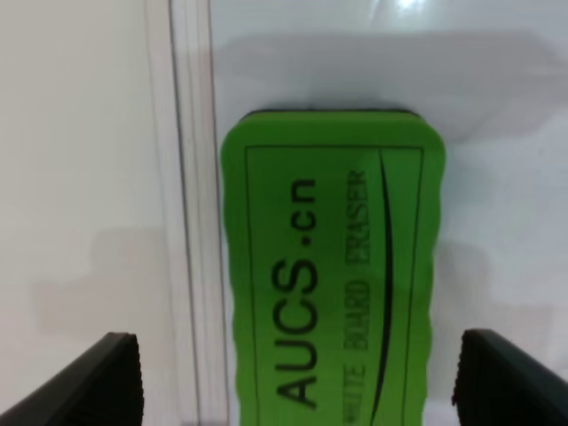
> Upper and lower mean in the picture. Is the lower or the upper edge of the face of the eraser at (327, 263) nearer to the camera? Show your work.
Normal (right, down, forward): x=-0.10, y=0.33, z=-0.94
Result: upper
